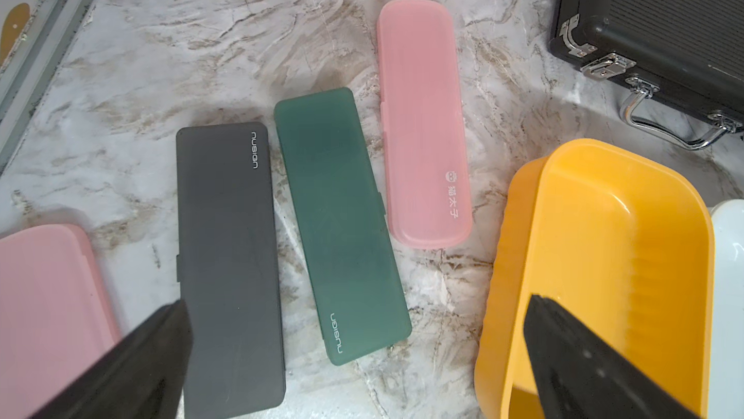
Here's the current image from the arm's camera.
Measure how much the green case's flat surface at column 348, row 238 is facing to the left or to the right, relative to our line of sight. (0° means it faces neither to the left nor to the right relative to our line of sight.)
to the right by 11°
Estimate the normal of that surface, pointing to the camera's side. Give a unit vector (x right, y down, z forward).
(0.25, 0.02, -0.97)
